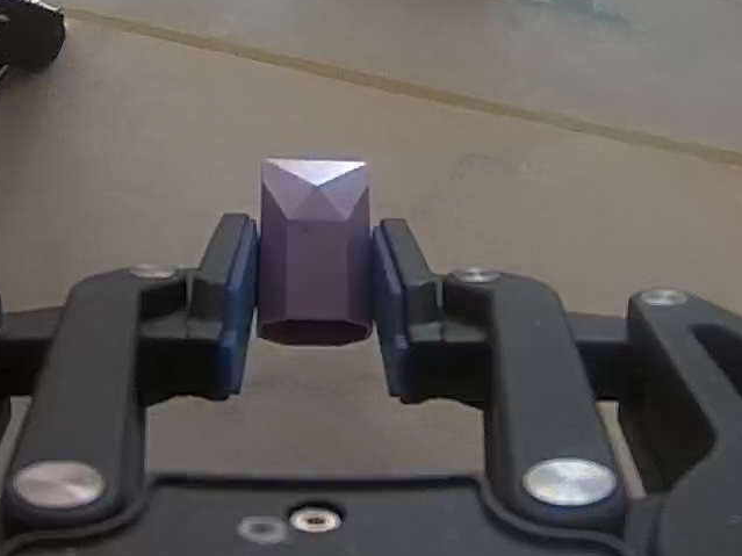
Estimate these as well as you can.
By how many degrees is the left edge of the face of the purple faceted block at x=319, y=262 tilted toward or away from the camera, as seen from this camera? Toward by 1 deg.
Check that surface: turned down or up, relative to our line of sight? Up.
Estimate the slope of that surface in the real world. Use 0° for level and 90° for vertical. 10 deg.
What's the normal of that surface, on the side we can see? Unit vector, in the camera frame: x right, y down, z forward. x=0.07, y=-0.28, z=-0.96
